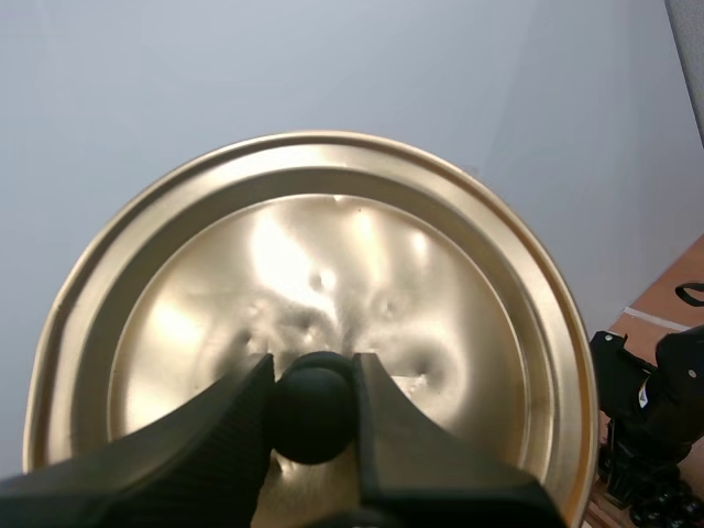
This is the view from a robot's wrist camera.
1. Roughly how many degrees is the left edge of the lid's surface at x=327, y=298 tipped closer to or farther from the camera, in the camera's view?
3° farther
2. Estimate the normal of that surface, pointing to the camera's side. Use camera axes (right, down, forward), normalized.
[0.00, -0.12, -0.99]
